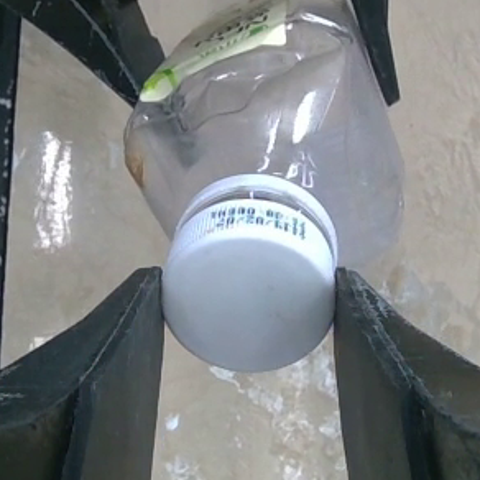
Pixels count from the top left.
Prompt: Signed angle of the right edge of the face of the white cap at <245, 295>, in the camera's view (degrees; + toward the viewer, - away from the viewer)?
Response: 4

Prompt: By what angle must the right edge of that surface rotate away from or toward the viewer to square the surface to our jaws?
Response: turn it 3 degrees away from the viewer

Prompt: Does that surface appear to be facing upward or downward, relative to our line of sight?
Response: downward

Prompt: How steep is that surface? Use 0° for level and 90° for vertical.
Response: 40 degrees

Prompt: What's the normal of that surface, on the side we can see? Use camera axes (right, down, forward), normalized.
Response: [-0.07, 0.45, -0.89]

